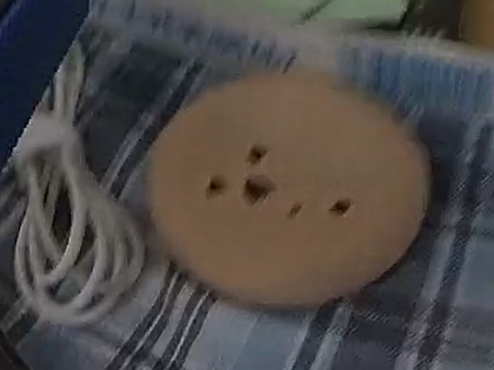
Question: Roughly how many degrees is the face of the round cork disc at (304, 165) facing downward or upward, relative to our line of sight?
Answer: Up by 26 deg

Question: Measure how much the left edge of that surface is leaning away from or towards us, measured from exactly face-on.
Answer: Away by 3 deg

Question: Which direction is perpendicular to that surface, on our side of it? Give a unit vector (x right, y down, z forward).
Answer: (-0.11, -0.42, -0.90)

